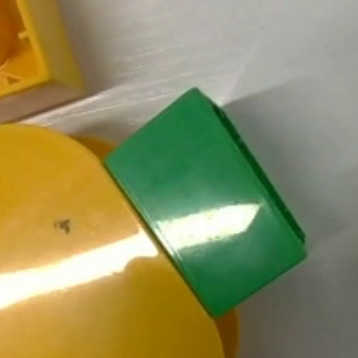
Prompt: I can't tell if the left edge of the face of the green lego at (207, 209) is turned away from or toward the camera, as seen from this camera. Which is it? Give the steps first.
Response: Normal (right, down, forward): x=-0.20, y=0.00, z=-0.98
Result: away from the camera

